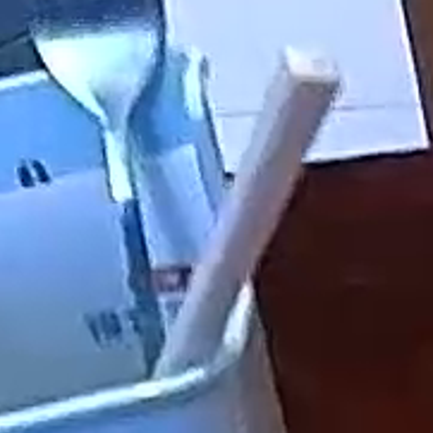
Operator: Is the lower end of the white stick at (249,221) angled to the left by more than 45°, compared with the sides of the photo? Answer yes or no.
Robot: no
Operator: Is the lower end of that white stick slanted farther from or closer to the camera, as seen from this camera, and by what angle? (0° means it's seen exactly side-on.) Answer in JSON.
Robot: {"direction": "farther", "degrees": 46}
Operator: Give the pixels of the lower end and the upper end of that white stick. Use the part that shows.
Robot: (176,384) and (321,60)
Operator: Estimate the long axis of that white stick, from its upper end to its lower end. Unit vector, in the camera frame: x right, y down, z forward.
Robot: (-0.27, 0.65, 0.71)
